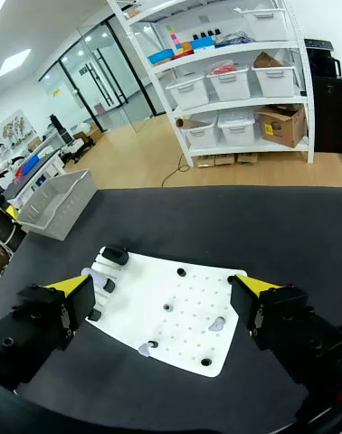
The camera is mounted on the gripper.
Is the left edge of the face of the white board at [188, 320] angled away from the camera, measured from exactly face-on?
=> Yes.
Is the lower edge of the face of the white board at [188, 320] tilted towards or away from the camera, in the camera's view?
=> Towards.
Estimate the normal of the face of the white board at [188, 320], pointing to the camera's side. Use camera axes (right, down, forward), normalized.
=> [-0.36, -0.63, -0.69]
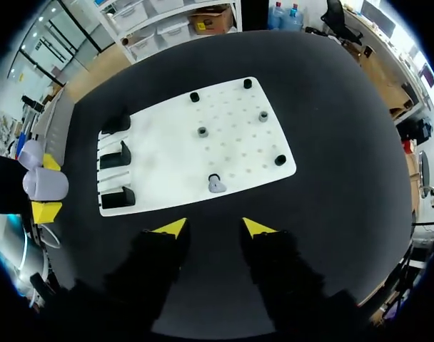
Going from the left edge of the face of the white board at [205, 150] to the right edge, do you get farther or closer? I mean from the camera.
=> Closer.
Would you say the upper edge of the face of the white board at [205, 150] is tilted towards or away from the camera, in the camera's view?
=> Away.
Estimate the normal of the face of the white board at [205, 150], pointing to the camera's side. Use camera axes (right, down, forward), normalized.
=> [-0.13, -0.18, -0.97]
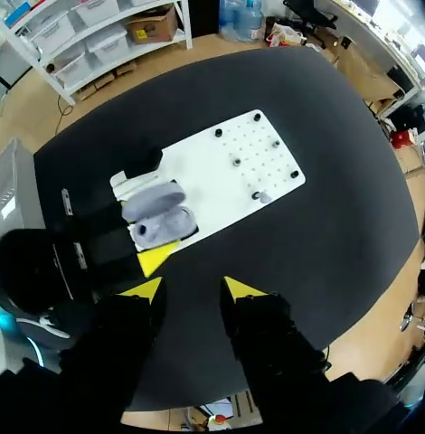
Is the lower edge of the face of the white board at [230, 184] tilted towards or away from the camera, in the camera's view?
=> Towards.
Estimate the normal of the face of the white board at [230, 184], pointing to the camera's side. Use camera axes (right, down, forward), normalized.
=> [0.03, -0.10, -0.99]
